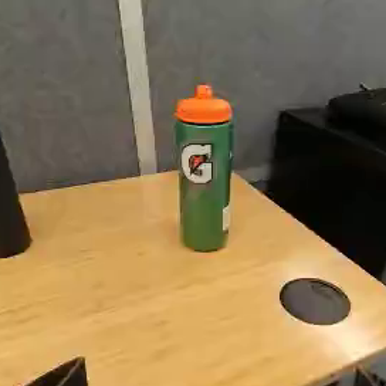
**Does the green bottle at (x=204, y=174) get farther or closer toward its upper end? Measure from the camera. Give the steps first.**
Ends: upper (x=203, y=85); lower (x=206, y=250)
Axis, lower to upper (right, down, forward): [-0.03, -0.92, -0.40]
Result: closer

